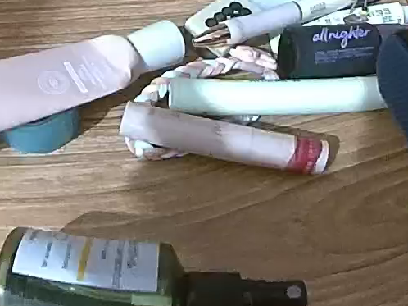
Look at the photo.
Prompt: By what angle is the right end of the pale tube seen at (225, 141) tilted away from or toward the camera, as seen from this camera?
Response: away by 6°

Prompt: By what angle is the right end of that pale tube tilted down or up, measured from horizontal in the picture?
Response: down by 12°

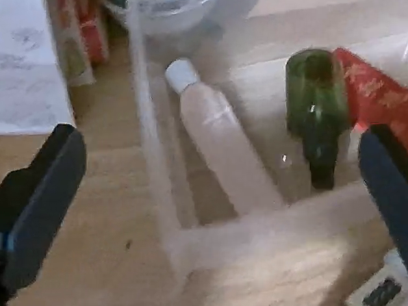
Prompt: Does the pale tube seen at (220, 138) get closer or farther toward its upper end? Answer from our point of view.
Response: farther

